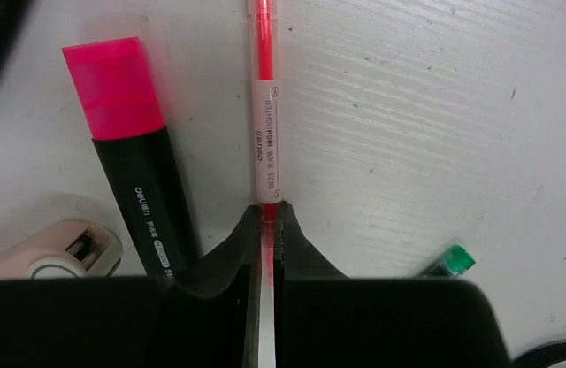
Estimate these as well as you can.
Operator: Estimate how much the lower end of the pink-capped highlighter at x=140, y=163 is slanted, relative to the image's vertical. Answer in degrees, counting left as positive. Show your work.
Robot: Ends: lower x=177, y=275; upper x=100, y=42
Result: -18
